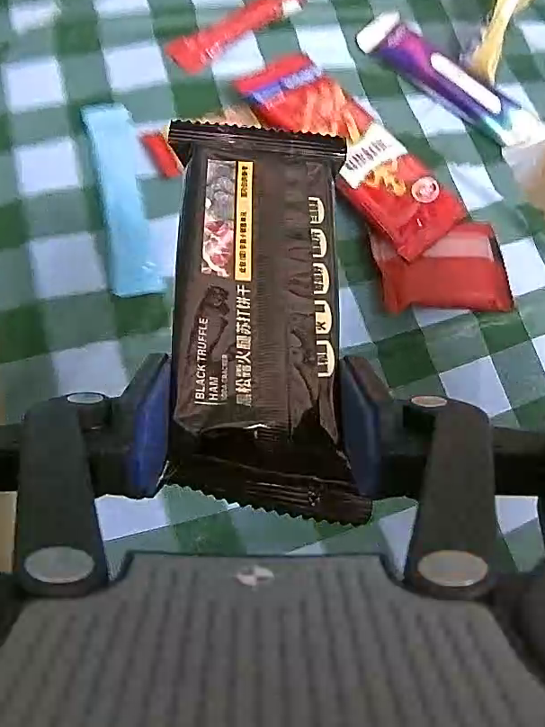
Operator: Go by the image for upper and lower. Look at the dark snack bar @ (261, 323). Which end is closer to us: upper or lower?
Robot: The lower end.
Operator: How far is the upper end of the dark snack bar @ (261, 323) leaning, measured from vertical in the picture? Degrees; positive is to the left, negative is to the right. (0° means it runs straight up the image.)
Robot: -1
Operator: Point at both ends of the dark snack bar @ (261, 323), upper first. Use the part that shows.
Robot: (263, 117) and (259, 528)
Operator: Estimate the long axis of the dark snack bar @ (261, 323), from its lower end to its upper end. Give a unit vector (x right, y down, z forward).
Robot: x=0.00, y=-0.91, z=0.41
